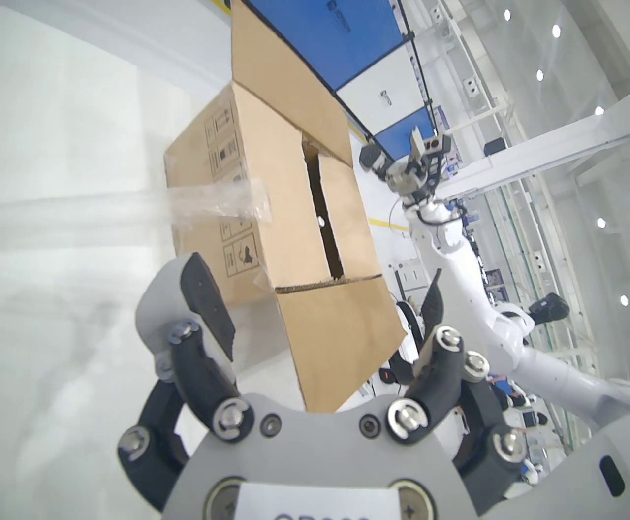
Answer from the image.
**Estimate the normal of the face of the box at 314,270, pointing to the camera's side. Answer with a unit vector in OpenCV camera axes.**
[0.80, -0.28, -0.54]

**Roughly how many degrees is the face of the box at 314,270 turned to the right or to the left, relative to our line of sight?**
55 degrees to the right.

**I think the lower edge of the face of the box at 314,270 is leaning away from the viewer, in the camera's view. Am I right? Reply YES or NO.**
NO

